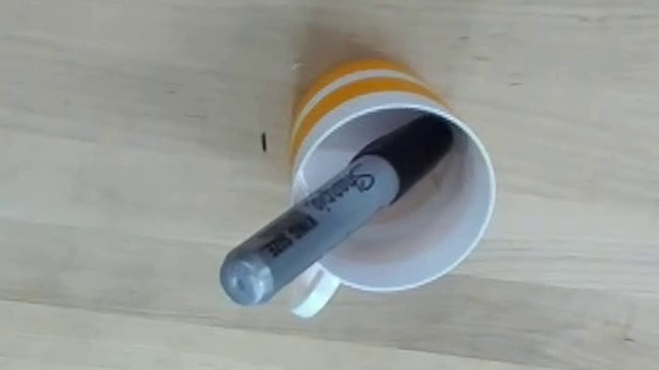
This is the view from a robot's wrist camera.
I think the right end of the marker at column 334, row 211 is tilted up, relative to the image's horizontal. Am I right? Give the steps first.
Ends: right column 448, row 123; left column 227, row 295
Result: Yes

